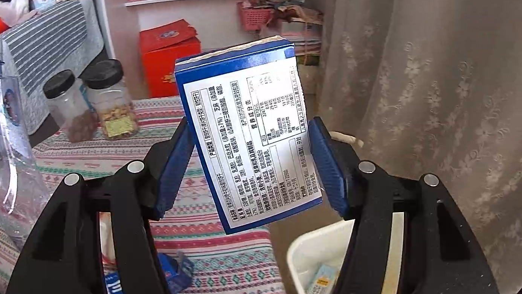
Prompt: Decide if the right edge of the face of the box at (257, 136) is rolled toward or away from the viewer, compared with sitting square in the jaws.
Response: Away from the viewer

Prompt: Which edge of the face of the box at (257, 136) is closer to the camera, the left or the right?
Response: The left edge

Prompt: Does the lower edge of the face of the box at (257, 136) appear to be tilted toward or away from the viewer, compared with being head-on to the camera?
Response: Away from the viewer

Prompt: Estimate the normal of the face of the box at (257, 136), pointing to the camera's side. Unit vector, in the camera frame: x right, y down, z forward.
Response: x=0.27, y=0.32, z=-0.91

